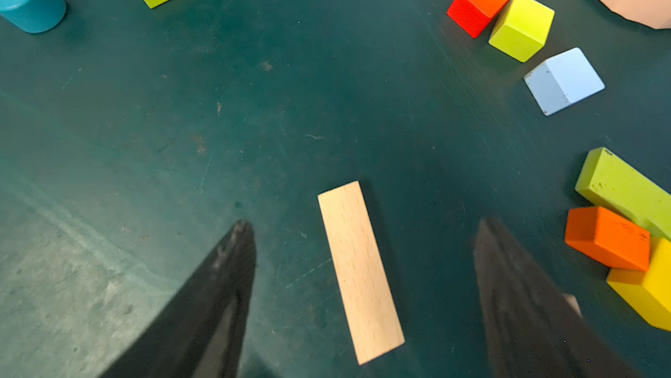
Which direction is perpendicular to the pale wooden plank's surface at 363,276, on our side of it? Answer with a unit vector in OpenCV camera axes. (0.03, -0.11, -0.99)
